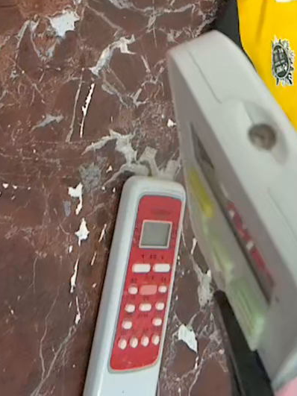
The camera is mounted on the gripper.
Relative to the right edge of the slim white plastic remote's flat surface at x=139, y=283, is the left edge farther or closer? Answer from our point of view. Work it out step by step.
Normal (right, down, forward): [0.66, 0.22, -0.71]
Result: Closer.
